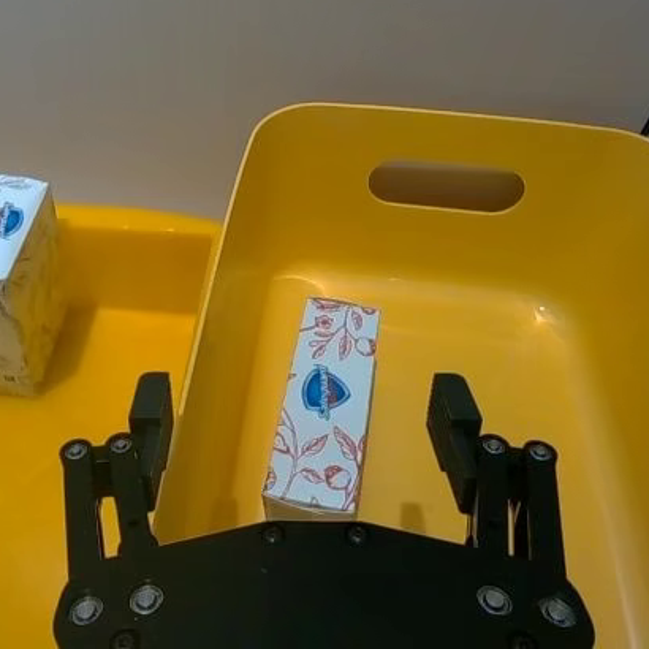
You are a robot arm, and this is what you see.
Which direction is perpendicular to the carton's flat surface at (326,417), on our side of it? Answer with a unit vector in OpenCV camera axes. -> x=0.03, y=-0.58, z=-0.82
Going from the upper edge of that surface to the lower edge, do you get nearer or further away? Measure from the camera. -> Nearer.
